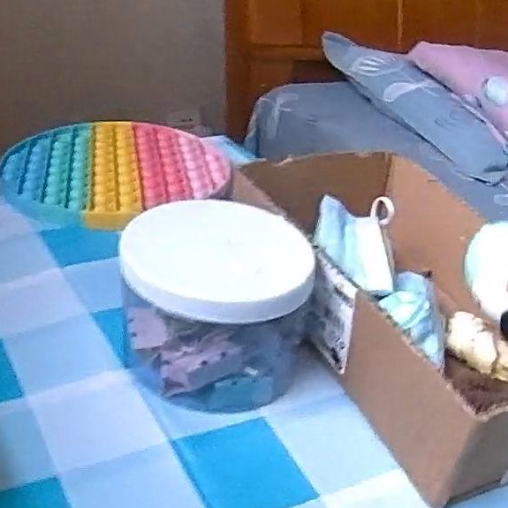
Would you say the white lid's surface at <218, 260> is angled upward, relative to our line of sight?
Yes

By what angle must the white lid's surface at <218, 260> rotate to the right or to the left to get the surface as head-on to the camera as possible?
Turn it 8° to the left

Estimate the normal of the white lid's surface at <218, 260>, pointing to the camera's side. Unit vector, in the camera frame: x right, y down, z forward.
(0.11, -0.84, -0.53)

